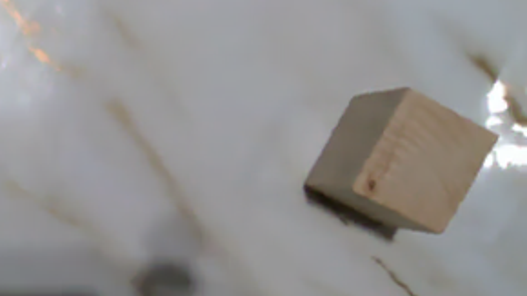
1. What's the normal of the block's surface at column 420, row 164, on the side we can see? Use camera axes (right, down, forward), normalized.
(0.39, 0.02, -0.92)
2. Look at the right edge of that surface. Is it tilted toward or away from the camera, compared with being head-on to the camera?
away
